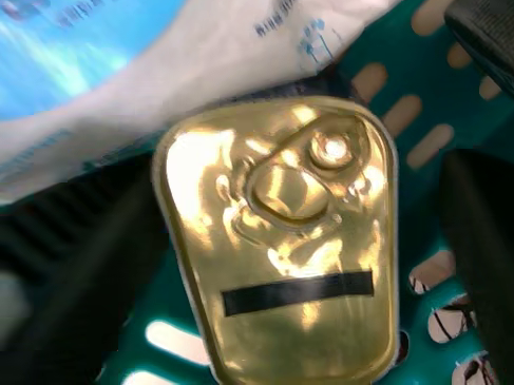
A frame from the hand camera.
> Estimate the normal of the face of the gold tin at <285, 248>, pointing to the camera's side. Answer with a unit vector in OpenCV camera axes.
x=-0.06, y=0.54, z=-0.84
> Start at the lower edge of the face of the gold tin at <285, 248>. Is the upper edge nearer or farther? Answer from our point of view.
nearer
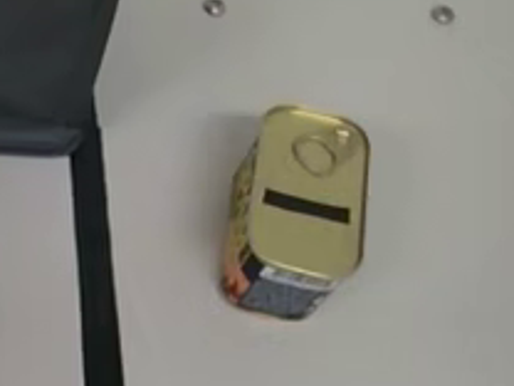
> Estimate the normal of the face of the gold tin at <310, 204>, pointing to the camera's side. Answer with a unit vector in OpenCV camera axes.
x=0.32, y=-0.54, z=-0.78
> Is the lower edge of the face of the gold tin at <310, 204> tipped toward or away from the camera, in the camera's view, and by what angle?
34° toward the camera
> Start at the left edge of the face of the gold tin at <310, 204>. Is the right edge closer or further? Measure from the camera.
further
